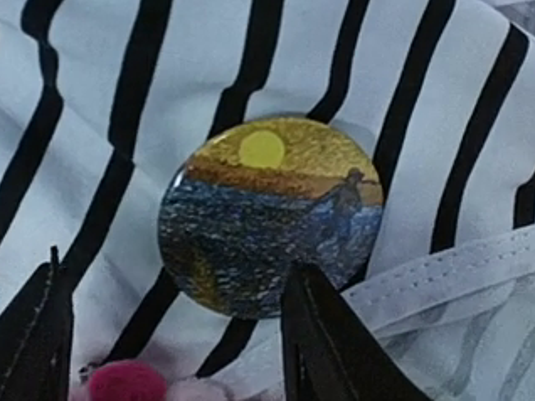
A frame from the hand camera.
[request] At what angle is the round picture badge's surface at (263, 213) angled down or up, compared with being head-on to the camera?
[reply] 23 deg down
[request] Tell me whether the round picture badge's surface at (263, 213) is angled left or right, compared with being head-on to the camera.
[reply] right
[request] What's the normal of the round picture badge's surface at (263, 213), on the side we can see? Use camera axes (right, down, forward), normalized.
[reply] [0.14, 0.36, -0.92]
